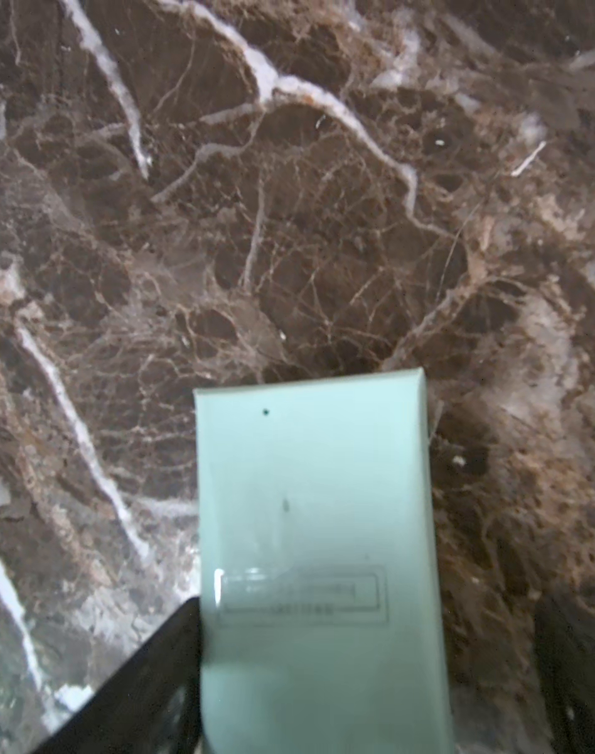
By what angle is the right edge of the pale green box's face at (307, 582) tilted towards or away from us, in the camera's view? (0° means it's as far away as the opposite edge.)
towards by 16°
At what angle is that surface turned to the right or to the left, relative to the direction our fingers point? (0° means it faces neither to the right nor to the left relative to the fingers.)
left by 8°
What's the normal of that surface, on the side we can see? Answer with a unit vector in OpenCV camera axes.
x=-0.29, y=-0.14, z=-0.95
